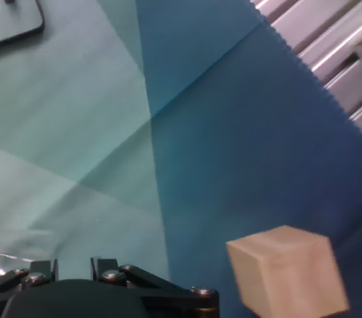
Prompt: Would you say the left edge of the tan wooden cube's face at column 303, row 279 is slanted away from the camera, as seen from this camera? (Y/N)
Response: N

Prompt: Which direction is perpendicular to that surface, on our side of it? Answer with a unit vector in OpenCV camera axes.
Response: (0.28, -0.04, -0.96)

